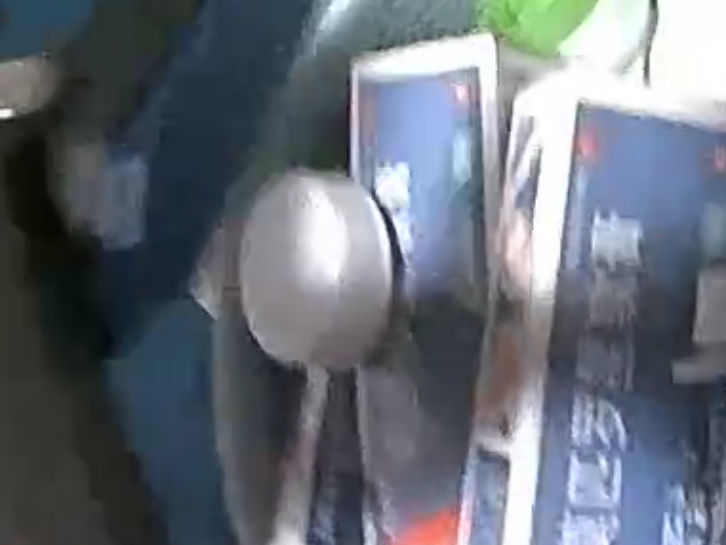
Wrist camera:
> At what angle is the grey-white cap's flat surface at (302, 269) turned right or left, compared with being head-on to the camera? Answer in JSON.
{"direction": "left", "degrees": 54}
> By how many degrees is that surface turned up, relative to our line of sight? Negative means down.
2
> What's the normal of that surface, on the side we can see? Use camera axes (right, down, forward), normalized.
[-0.77, 0.00, -0.63]
